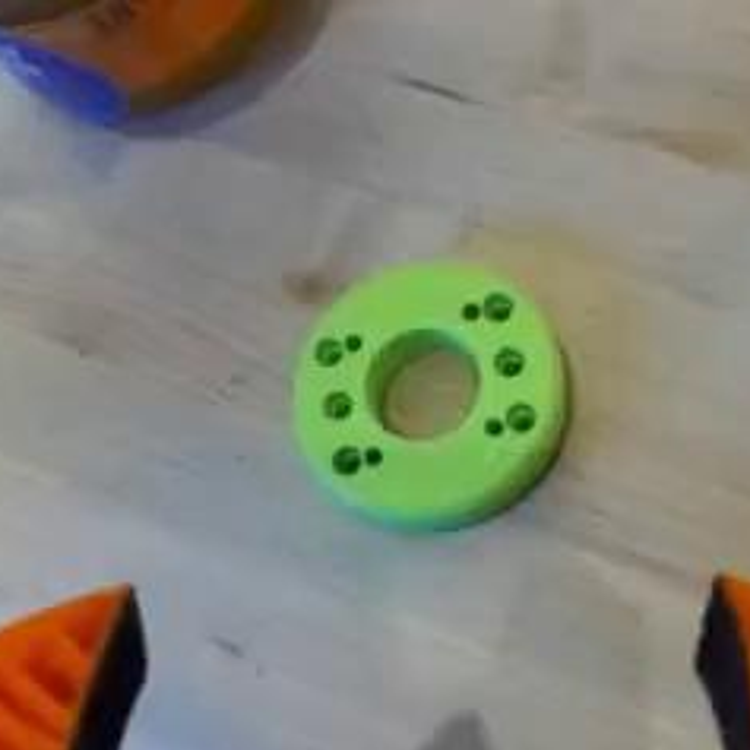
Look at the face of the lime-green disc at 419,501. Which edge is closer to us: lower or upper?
The lower edge.
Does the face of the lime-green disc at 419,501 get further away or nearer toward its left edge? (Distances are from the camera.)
Further away.
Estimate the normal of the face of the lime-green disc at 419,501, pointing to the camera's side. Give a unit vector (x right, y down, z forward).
x=-0.25, y=-0.34, z=-0.91
